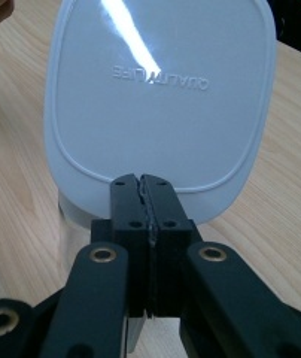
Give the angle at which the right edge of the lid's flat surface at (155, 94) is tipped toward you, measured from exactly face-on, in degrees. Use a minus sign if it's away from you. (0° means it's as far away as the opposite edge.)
-9

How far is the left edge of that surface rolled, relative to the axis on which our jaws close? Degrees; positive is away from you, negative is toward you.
-1

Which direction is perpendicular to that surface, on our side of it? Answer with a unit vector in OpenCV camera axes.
(0.15, 0.08, -0.99)

